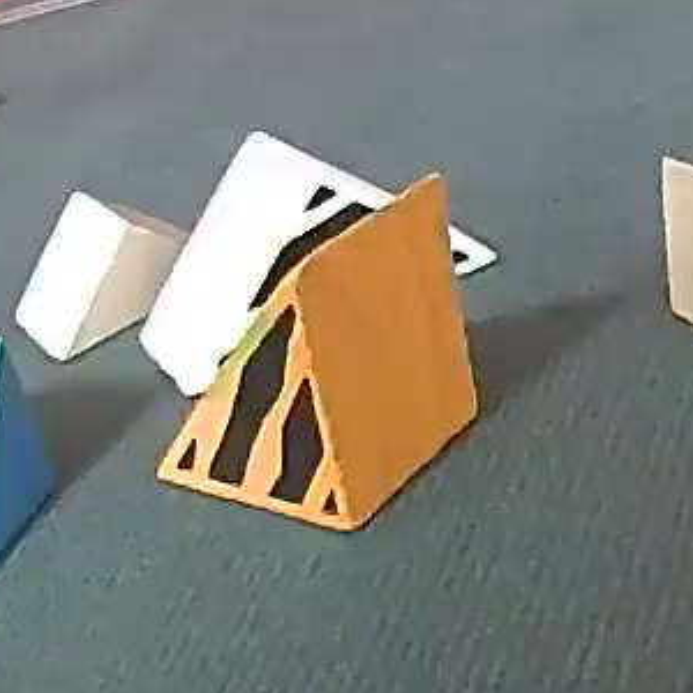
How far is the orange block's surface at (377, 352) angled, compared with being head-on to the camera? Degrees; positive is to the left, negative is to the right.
-49

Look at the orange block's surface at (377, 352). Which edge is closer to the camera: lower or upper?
upper

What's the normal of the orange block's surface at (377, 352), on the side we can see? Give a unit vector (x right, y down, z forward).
[0.73, 0.18, -0.66]

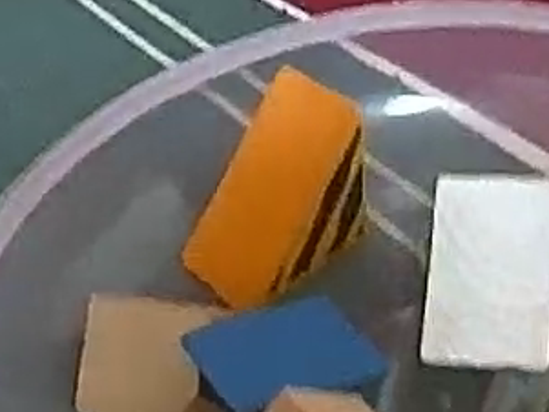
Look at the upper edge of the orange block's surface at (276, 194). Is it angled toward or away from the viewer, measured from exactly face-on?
away

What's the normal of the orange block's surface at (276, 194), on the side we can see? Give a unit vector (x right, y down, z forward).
[-0.53, -0.14, -0.83]

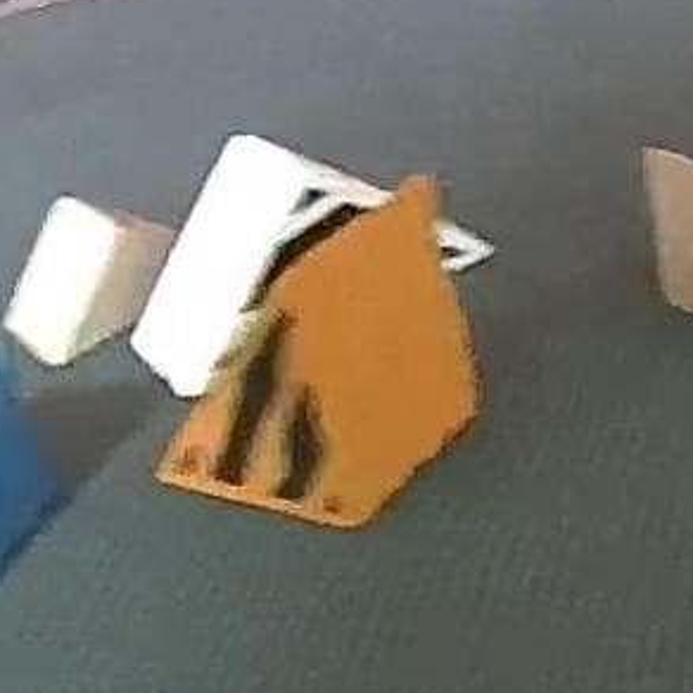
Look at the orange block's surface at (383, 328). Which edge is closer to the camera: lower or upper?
upper

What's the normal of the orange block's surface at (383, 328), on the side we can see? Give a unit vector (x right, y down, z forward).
[0.72, 0.16, -0.67]

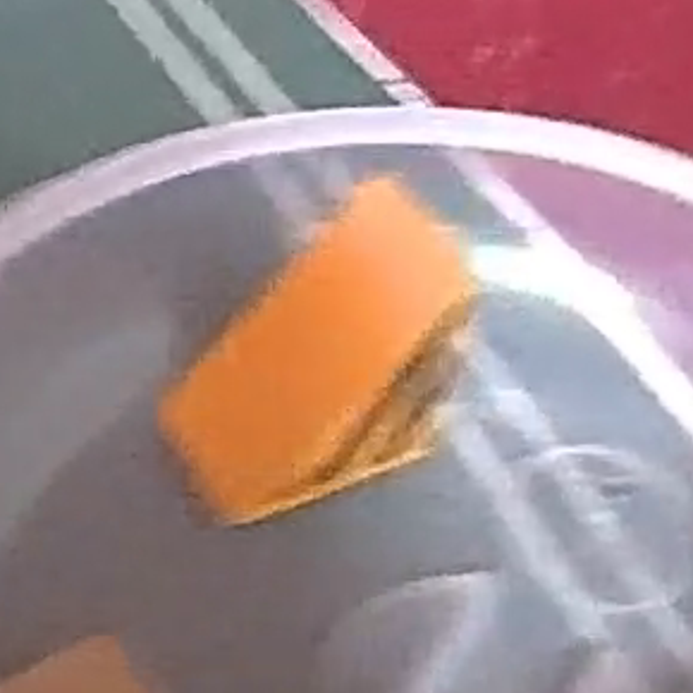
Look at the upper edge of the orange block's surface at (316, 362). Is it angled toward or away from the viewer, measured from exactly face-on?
away

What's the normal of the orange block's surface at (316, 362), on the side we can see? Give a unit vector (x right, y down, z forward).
[-0.41, -0.27, -0.87]

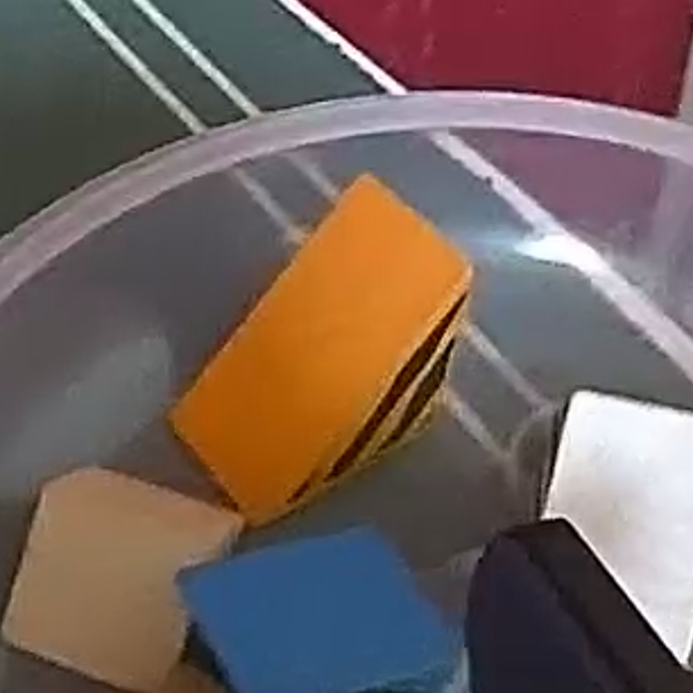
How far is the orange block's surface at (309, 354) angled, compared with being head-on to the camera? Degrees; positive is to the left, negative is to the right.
26

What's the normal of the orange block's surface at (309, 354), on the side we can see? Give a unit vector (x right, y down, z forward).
[-0.41, -0.13, -0.90]

